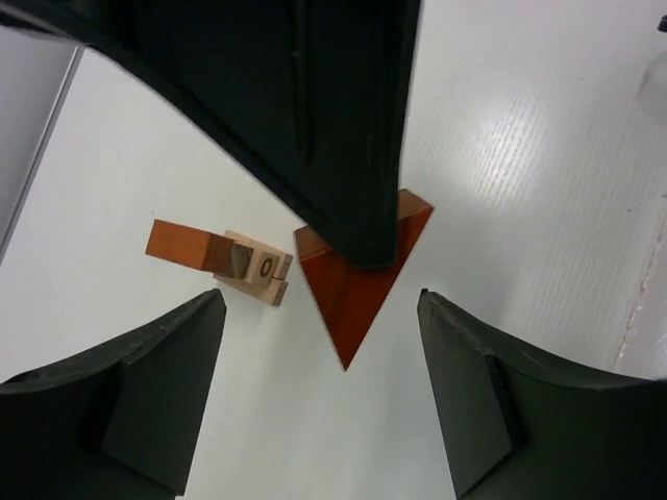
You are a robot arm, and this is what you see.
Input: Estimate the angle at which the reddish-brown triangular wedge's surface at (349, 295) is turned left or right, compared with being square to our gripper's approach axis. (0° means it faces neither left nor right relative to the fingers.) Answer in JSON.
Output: {"direction": "right", "degrees": 8}
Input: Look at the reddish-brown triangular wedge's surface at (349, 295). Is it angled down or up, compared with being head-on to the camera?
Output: down
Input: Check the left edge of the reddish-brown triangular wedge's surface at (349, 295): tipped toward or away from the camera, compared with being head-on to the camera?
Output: toward
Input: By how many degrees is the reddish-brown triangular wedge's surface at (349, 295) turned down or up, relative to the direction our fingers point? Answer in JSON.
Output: {"direction": "up", "degrees": 29}
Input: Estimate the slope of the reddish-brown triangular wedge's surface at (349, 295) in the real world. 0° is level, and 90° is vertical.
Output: 42°
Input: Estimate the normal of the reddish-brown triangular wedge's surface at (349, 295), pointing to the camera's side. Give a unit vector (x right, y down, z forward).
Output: [0.13, 0.35, -0.93]
